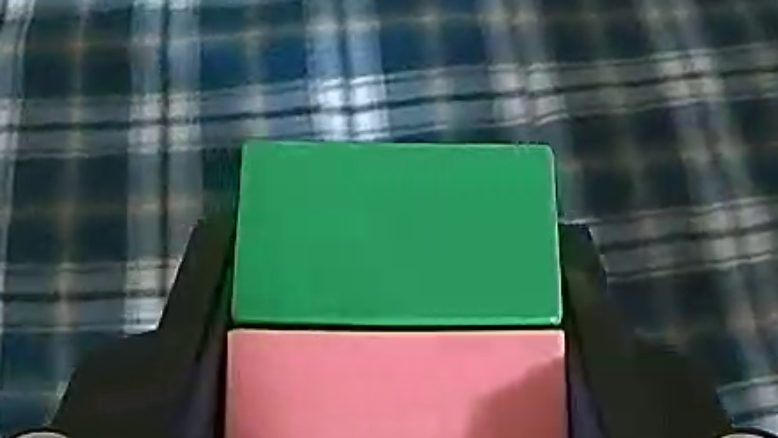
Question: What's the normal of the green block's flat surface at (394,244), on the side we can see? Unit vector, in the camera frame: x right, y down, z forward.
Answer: [0.00, -0.38, -0.93]

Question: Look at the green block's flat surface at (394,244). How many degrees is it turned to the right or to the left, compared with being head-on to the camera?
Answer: 0 degrees.

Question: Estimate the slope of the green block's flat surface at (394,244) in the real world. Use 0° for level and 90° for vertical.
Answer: 8 degrees.

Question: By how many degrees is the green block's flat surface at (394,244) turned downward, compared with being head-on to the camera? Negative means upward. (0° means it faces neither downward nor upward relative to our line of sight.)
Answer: -21

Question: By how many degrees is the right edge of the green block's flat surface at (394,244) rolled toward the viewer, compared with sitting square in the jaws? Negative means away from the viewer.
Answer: 1

